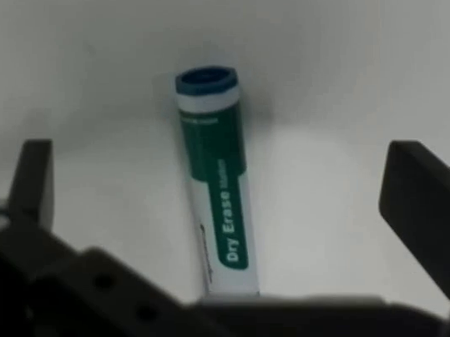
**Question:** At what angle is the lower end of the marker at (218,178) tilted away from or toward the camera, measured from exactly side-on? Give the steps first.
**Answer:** Ends: lower (233,296); upper (205,66)
Axis, upper to lower (right, down, forward): (0.09, 0.84, 0.53)
Result: 34° away from the camera

